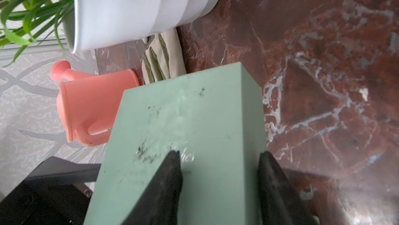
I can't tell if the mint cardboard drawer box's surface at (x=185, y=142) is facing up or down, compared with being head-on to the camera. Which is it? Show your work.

Normal (right, down, forward): (-0.54, -0.31, -0.78)
Result: Up

